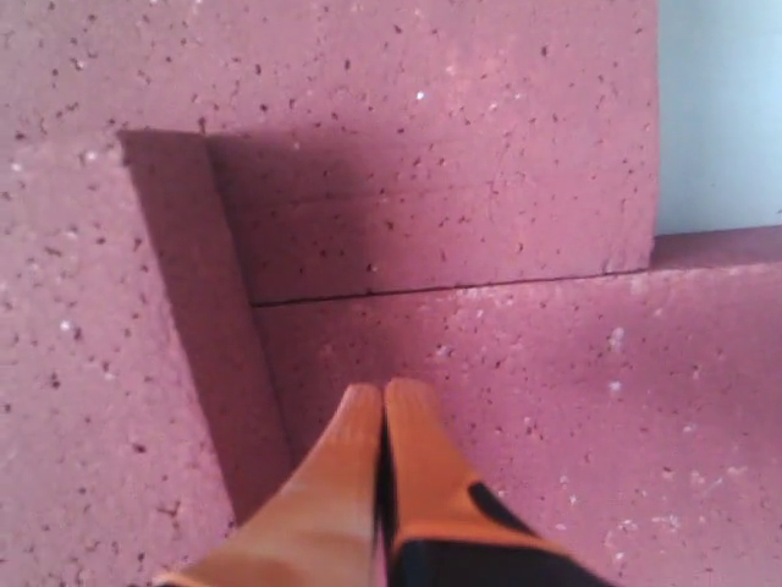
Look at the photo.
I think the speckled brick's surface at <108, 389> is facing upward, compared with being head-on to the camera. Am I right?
no
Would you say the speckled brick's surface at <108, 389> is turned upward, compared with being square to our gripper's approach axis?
yes
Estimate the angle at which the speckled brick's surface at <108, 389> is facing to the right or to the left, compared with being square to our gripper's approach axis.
0 deg
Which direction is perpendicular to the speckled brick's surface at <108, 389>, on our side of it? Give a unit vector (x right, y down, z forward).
(0.03, 0.24, -0.97)
